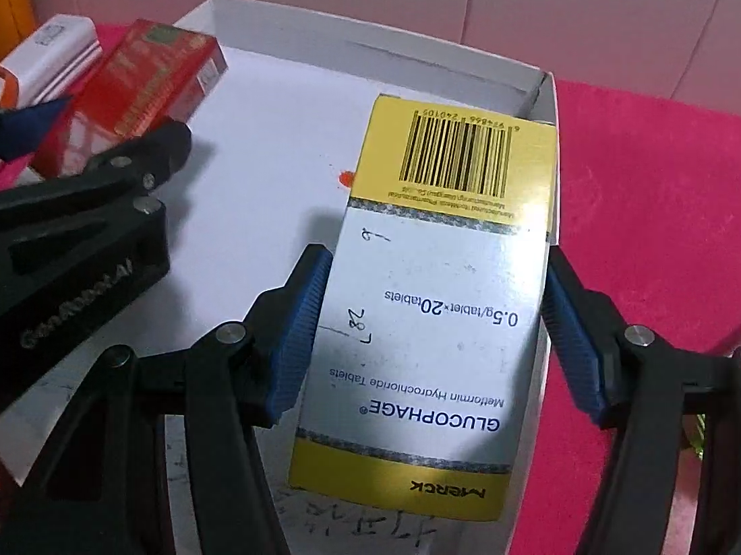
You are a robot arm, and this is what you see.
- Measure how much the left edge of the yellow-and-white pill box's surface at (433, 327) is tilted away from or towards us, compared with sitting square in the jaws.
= 0 deg
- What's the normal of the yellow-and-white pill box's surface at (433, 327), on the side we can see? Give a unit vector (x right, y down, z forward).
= [-0.12, -0.15, -0.98]
